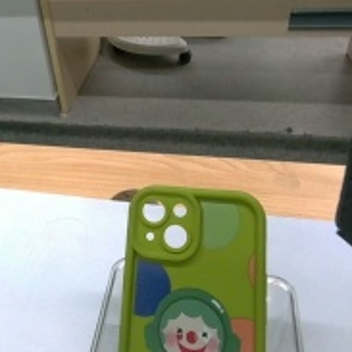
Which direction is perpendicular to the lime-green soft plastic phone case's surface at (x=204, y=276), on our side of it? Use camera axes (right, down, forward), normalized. [-0.06, -0.10, -0.99]
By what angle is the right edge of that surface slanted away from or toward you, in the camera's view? 0°
